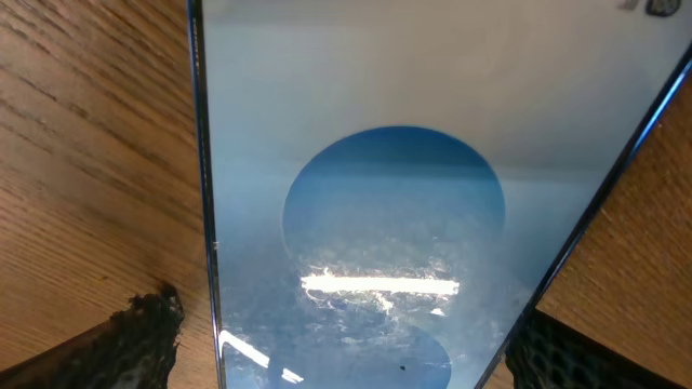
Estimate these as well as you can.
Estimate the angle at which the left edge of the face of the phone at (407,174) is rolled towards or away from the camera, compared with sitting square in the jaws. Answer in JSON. {"direction": "away", "degrees": 1}
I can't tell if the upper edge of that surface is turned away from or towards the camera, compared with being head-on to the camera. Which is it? Towards.
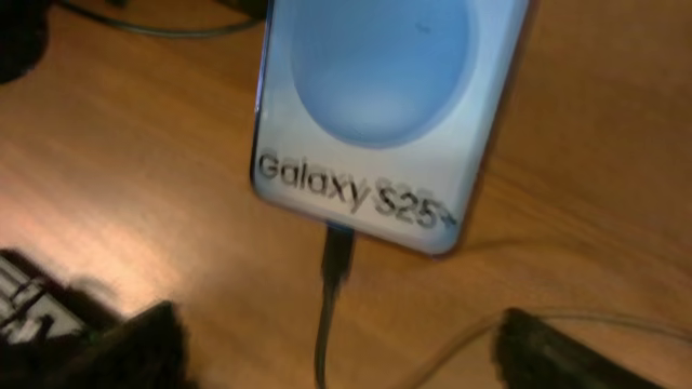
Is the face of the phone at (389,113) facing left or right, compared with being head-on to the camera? Left.
